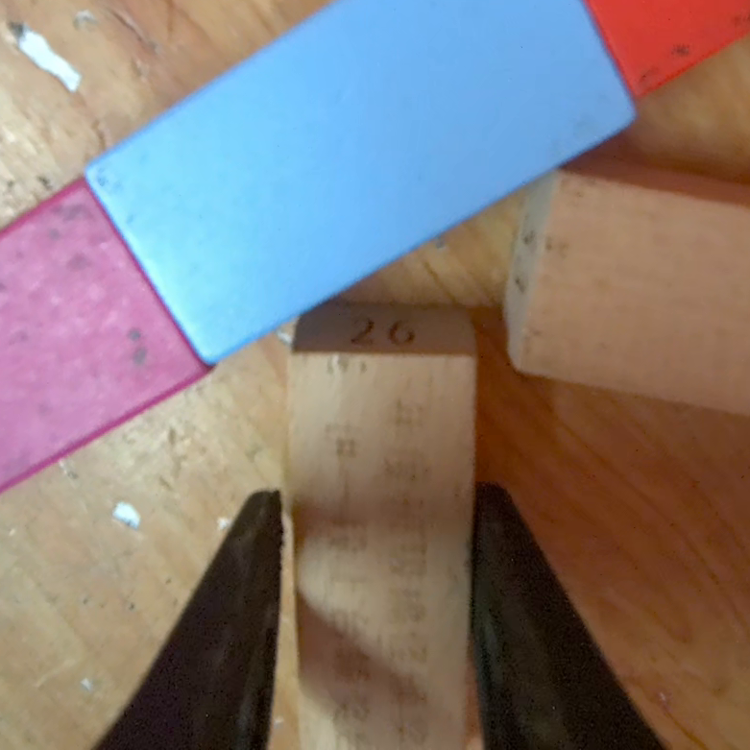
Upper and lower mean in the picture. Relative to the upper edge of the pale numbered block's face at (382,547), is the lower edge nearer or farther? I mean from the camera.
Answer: farther
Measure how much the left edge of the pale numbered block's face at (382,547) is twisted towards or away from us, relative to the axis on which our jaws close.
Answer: 1 deg away from us
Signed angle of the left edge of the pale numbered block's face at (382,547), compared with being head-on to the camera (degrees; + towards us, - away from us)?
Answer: -1
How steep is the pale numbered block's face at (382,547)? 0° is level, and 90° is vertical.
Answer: 3 deg
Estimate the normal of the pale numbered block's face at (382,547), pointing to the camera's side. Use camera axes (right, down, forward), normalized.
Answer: [-0.03, 0.46, -0.89]
